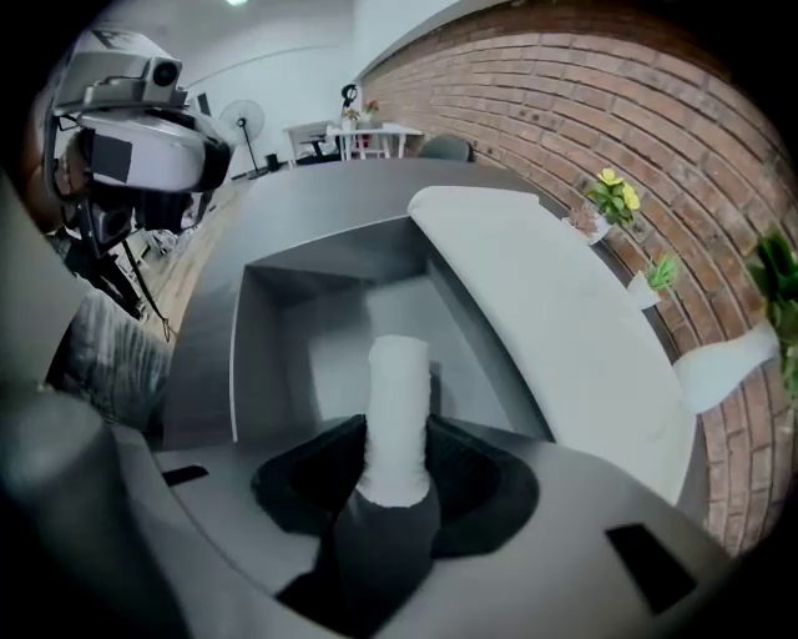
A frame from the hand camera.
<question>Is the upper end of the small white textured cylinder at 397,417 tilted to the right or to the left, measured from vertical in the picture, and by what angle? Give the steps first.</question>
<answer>Ends: upper 400,337; lower 393,506
Result: right by 2°</answer>
